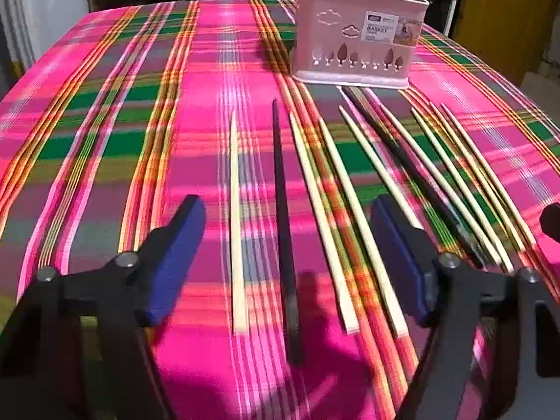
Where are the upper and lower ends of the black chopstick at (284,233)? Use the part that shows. (274,99) and (295,365)
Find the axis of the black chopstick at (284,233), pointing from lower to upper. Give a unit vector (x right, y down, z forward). x=-0.06, y=-0.80, z=0.59
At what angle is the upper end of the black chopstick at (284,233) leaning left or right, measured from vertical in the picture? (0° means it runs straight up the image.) 5° left
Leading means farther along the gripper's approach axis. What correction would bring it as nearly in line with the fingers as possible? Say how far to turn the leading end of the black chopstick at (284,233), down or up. turn it 21° down
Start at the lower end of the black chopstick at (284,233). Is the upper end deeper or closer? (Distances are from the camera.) deeper
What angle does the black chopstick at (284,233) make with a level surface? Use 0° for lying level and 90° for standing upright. 0°
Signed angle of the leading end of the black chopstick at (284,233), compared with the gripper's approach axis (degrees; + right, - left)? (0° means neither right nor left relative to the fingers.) -4
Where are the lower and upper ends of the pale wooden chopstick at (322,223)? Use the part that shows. (353,332) and (290,112)
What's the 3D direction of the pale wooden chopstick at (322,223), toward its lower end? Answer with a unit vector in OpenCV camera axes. x=0.14, y=0.80, z=-0.59
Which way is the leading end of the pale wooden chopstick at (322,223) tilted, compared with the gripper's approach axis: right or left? left
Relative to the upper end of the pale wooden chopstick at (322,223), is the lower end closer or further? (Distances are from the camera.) closer
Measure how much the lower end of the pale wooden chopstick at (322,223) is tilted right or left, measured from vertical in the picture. 16° right
